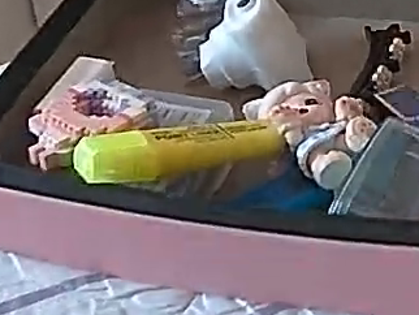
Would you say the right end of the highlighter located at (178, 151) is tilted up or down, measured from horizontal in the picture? up
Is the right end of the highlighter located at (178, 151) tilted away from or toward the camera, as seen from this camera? away
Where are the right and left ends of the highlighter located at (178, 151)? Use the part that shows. (284, 133) and (72, 166)
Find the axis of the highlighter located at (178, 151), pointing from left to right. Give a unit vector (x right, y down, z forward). [0.83, -0.15, 0.54]
